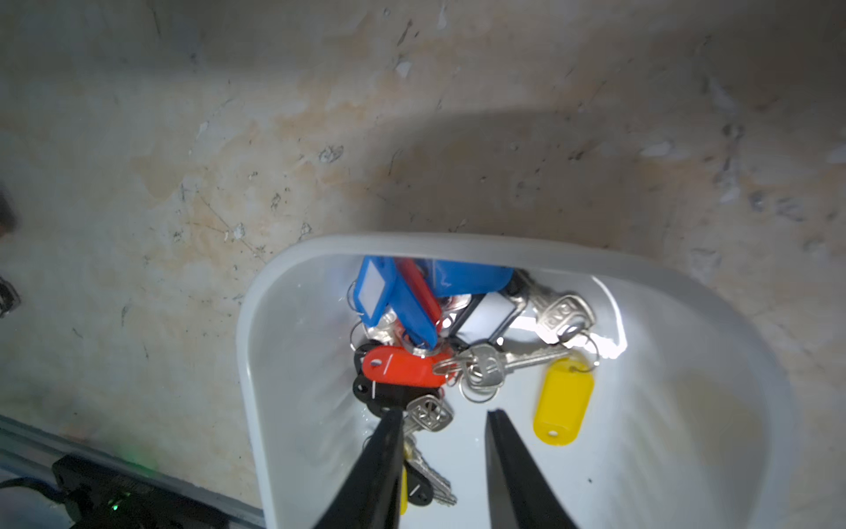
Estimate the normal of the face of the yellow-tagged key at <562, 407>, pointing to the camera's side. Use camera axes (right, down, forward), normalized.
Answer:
(-0.24, 0.33, -0.91)
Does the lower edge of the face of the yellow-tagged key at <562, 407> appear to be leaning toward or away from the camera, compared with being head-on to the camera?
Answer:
Away
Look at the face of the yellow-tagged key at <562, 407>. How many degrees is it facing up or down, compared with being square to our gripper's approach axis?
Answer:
Up by 8°
